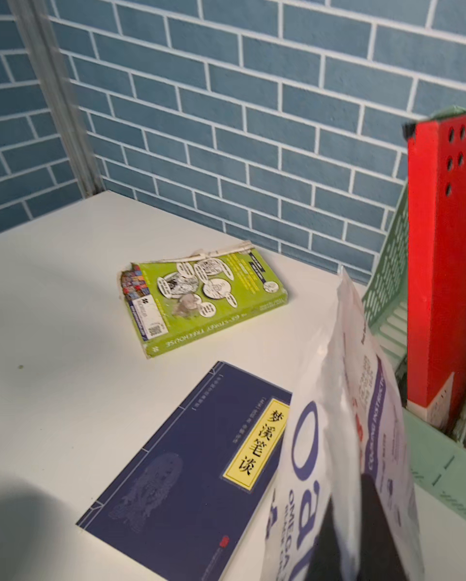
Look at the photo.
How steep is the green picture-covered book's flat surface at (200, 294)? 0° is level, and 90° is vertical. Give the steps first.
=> Normal (right, down, forward): x=0.03, y=-0.68, z=-0.73
Up: x=-0.06, y=-0.78, z=-0.62
Result: 10°
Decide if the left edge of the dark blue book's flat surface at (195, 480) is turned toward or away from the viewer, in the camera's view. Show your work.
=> Normal (right, down, forward): x=-0.07, y=-0.76, z=-0.64
Result: Away from the viewer
